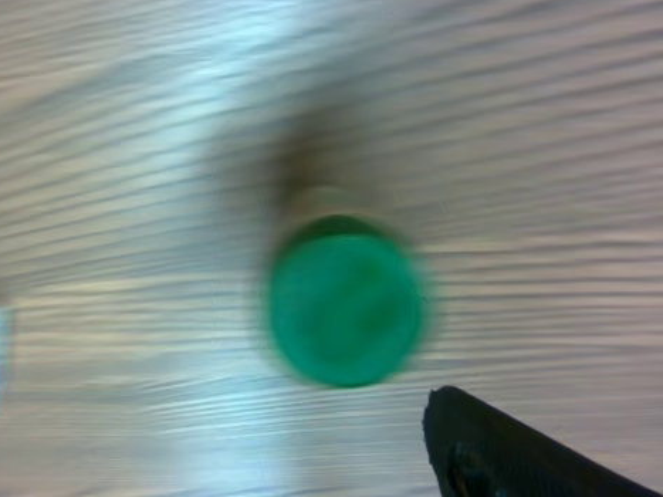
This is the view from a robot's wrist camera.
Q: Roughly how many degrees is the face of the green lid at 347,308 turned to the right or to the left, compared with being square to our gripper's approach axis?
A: 5 degrees left
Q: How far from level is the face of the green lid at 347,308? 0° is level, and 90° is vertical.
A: 6 degrees
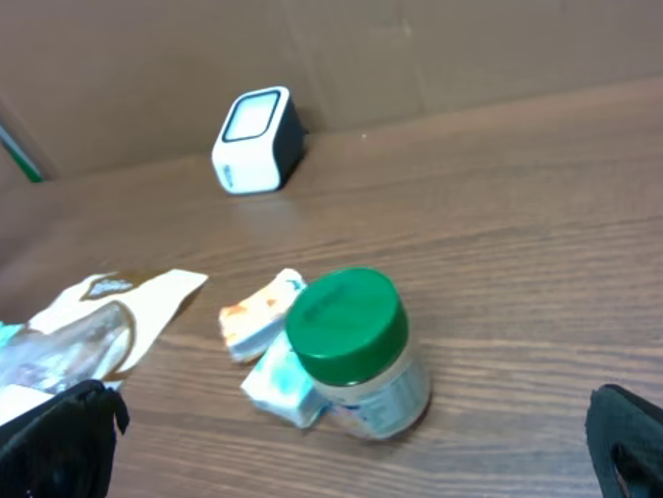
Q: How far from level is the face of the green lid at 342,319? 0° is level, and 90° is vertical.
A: 0 degrees
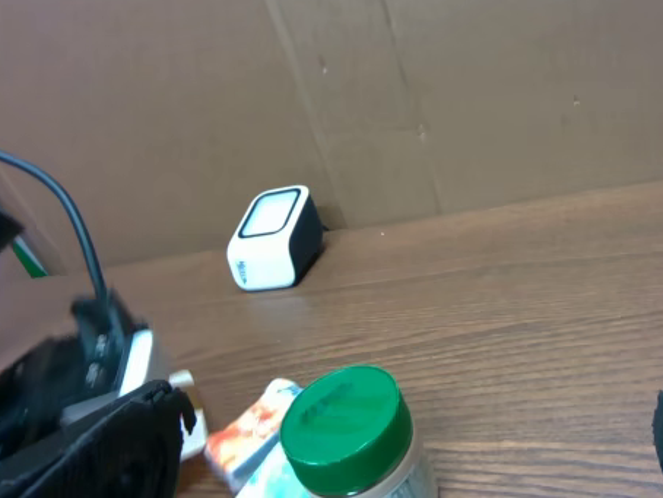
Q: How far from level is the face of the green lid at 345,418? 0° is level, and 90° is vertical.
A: 0 degrees
